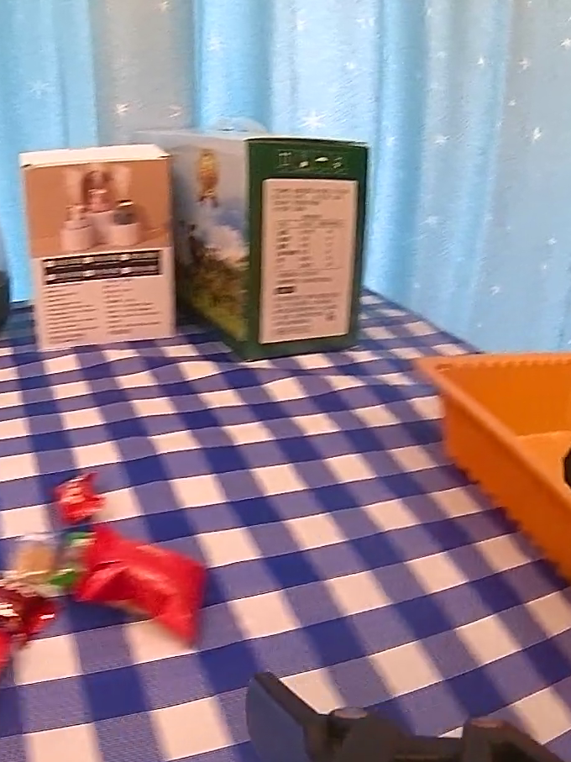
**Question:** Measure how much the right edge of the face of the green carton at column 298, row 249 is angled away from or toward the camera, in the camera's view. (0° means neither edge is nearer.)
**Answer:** 31° away

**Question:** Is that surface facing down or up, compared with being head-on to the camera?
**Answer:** down

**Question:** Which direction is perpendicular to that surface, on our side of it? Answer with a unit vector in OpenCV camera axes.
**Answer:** (0.48, 0.40, -0.78)

